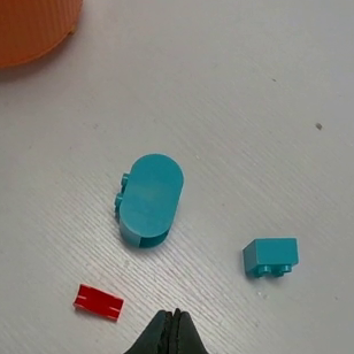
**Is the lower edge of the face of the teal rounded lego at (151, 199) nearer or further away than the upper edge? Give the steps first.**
Normal (right, down, forward): x=0.12, y=-0.39, z=-0.91
Result: nearer

